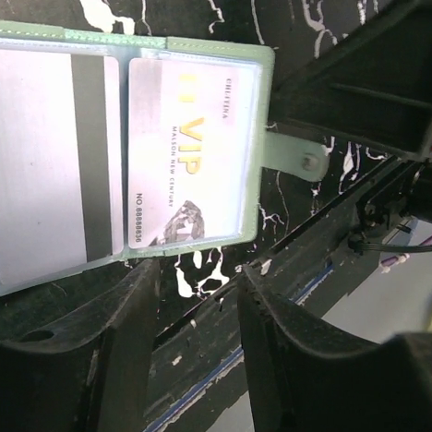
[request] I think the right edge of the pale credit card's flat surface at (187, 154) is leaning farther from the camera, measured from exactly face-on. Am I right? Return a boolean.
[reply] true
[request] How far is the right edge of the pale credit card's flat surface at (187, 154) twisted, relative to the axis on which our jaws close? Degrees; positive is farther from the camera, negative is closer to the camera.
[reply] 33
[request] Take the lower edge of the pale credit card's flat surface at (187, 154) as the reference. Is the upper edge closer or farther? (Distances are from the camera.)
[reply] closer
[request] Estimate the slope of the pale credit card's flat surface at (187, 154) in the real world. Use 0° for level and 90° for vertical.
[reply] 6°
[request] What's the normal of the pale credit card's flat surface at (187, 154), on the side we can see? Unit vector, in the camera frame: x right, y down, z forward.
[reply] x=0.57, y=0.34, z=-0.75
